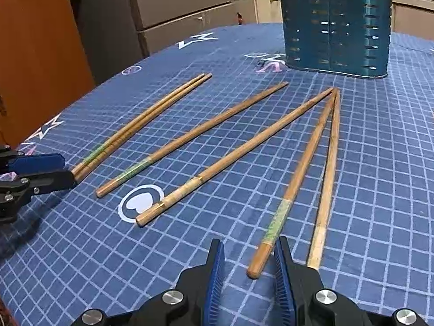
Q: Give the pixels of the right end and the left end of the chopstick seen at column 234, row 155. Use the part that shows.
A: column 333, row 89 and column 137, row 224
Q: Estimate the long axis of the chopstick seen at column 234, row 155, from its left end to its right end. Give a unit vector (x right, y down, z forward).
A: (0.75, -0.51, 0.42)
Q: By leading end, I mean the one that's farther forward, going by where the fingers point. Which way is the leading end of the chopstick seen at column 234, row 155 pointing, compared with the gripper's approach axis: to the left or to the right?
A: Right
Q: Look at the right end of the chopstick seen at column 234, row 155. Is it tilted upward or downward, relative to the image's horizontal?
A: Up
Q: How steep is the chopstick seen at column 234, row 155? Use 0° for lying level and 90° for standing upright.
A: 0°
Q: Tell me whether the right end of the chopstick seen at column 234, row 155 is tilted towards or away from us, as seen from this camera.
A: Away
